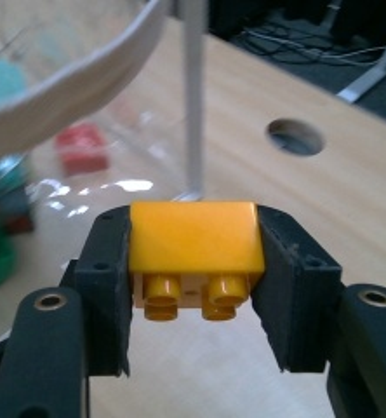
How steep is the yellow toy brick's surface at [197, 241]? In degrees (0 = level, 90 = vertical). 11 deg
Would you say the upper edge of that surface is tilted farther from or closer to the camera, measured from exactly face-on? Farther from the camera
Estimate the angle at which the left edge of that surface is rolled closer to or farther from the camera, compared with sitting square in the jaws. 2 deg farther from the camera
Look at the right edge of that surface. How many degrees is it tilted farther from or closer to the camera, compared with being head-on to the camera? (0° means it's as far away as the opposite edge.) 4 deg farther from the camera
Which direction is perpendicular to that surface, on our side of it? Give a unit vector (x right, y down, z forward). x=0.05, y=-0.51, z=-0.86
